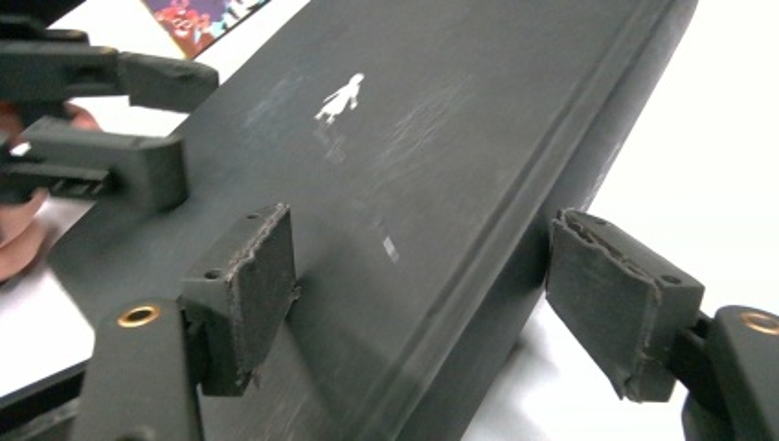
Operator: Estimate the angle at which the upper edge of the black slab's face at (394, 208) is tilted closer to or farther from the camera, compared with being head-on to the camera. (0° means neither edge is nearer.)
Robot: Farther from the camera by 33 degrees.
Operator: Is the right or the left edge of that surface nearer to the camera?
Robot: The right edge.
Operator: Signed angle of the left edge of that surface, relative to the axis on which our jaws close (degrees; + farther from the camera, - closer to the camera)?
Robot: 17
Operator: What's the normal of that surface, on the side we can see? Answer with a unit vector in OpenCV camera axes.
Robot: x=-0.28, y=-0.50, z=-0.82
